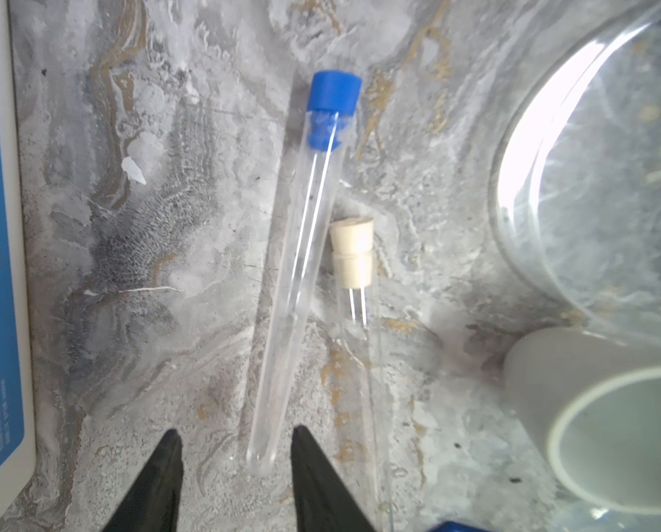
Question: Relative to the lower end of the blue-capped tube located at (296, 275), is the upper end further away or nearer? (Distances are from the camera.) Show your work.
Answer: Ends: upper (338, 70); lower (256, 471)
Axis, lower to upper (right, down, forward): [0.23, -0.93, -0.27]
Result: Nearer.

